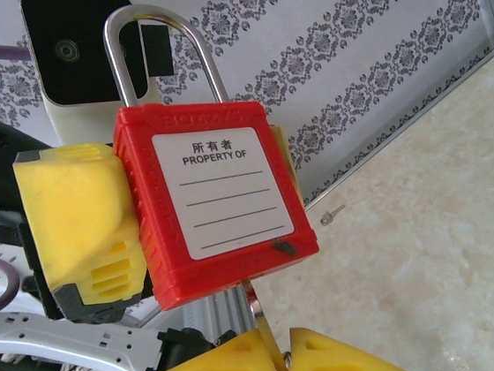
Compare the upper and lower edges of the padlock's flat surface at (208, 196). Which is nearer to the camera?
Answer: the lower edge
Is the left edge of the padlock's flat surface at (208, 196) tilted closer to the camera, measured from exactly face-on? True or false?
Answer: true
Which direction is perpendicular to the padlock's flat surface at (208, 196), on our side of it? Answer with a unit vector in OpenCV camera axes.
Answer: x=0.38, y=-0.37, z=-0.85
